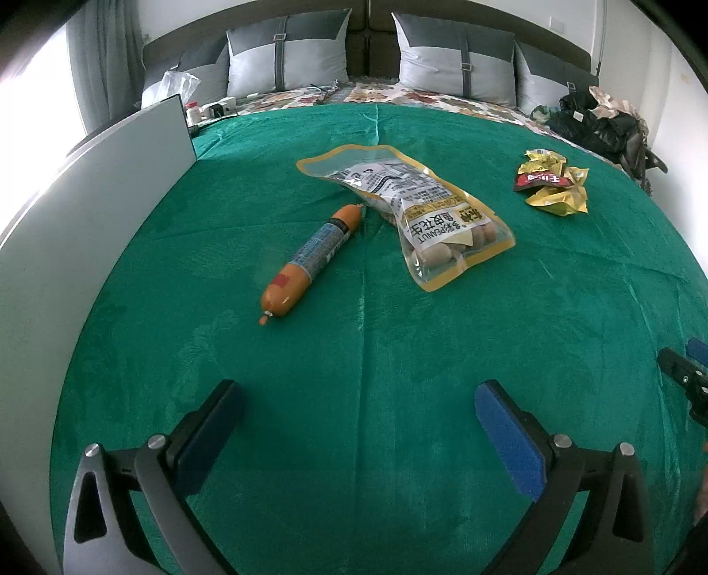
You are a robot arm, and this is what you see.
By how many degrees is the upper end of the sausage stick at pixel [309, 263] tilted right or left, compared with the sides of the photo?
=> right by 40°
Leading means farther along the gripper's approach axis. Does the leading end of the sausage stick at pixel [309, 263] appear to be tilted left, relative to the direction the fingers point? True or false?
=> false
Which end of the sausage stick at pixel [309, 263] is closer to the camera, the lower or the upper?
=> the lower end
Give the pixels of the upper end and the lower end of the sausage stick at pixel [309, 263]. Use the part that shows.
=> [360, 204] and [260, 324]
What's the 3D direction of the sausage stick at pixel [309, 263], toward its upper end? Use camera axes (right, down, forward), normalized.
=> [0.47, -0.71, 0.52]
